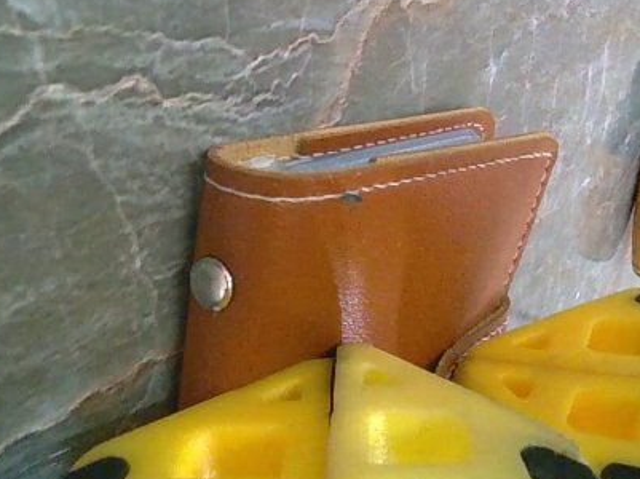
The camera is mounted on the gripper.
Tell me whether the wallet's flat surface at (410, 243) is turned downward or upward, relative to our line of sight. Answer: downward
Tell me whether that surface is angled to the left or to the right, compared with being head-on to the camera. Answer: to the right
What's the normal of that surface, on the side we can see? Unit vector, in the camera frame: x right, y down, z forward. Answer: (0.68, 0.40, -0.61)
